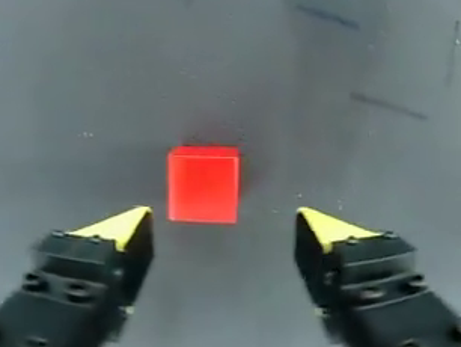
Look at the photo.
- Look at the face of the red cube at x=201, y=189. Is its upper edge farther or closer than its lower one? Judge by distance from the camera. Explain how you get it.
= Normal (right, down, forward): (0.04, 0.22, -0.97)
Result: closer
